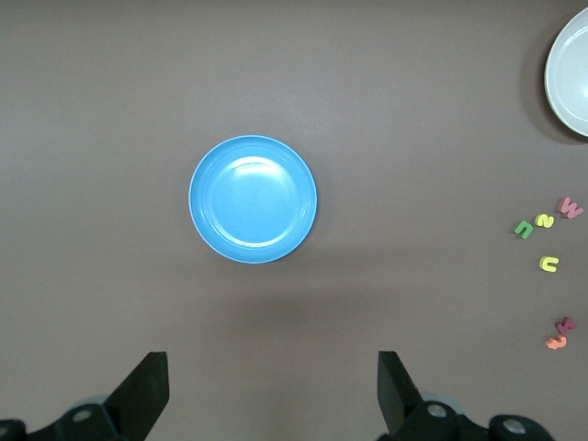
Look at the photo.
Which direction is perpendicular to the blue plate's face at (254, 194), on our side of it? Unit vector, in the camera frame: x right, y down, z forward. [-0.03, 0.11, -0.99]
